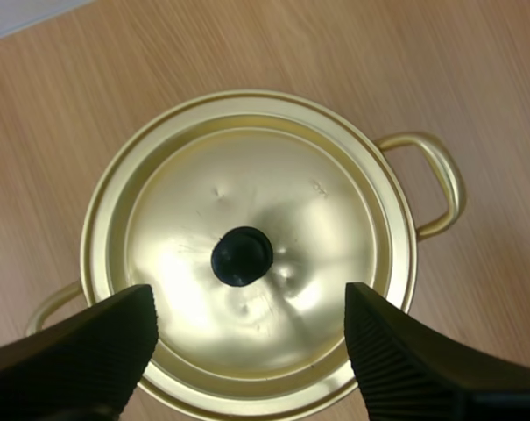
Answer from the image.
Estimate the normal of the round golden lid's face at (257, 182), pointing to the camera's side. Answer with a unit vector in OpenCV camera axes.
(-0.11, -0.05, -0.99)
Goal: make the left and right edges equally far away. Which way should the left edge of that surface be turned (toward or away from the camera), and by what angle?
Turn it toward the camera by 7°.
